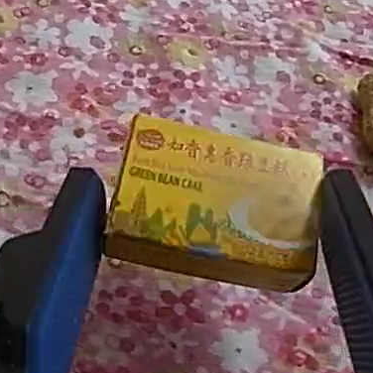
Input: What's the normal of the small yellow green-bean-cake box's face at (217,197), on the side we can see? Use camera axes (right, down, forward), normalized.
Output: [0.11, -0.36, -0.92]
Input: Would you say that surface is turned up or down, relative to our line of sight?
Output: up
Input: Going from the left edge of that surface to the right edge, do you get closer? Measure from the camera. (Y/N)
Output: N
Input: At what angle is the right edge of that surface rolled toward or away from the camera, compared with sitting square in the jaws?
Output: 8° away
